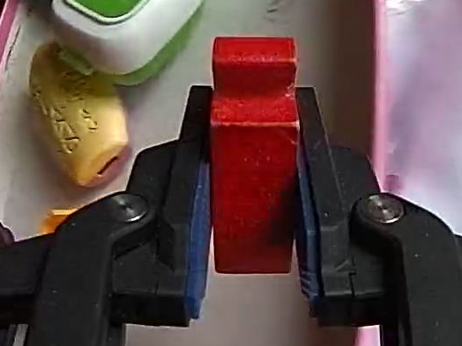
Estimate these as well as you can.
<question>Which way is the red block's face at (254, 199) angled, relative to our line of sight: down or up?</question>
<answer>Down.</answer>
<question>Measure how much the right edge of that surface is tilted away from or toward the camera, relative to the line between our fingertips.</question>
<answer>0°.</answer>
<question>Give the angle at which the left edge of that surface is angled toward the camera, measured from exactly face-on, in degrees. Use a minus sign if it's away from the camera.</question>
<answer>0</answer>
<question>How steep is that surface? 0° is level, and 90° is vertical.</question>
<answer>47°.</answer>
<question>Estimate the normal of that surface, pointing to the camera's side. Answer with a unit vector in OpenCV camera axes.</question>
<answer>[-0.03, 0.50, -0.86]</answer>
